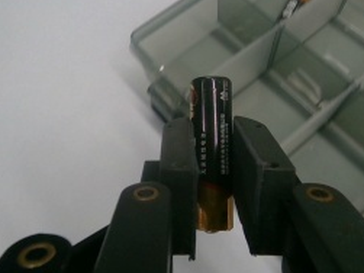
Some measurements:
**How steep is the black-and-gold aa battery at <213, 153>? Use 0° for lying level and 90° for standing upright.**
17°

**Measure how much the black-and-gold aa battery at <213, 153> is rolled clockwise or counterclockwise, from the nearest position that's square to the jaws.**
CCW by 2°

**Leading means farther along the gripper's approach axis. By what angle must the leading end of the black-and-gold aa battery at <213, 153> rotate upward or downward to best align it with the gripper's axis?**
Turn it down by 66°

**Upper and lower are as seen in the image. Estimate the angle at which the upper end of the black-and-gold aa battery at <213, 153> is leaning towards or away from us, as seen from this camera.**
Away by 2°

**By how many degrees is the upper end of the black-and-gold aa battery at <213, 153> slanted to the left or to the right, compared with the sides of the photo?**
Left by 2°

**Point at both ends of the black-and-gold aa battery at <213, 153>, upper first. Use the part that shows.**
<210, 77> and <216, 231>

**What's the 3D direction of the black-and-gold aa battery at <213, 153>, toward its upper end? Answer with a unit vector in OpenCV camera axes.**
[-0.03, -1.00, 0.08]

